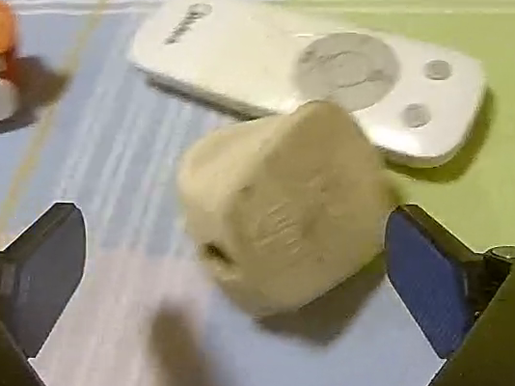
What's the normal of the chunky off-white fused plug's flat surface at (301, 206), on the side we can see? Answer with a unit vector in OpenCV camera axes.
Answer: x=0.49, y=0.20, z=-0.85
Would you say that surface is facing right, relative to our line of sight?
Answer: Yes
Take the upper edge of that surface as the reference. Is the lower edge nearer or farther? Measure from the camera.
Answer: Farther
